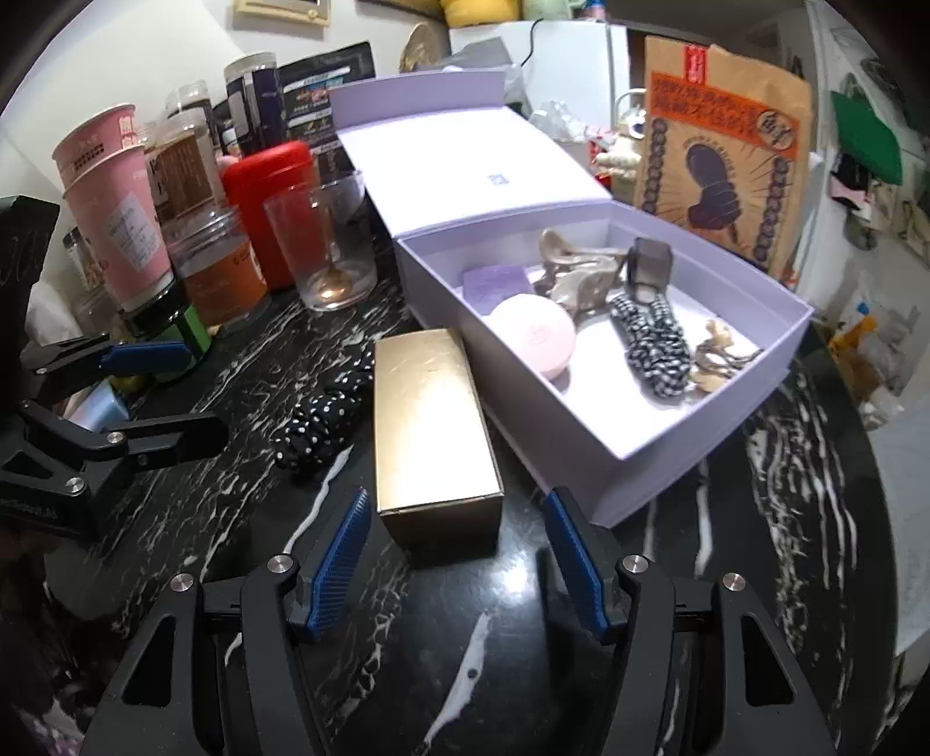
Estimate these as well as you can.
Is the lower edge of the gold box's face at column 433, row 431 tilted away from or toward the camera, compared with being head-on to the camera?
Toward
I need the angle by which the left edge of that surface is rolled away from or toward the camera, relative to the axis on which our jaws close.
Away by 5°
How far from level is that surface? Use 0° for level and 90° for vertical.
2°
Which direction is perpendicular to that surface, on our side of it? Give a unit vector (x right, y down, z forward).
(-0.06, -0.72, -0.69)
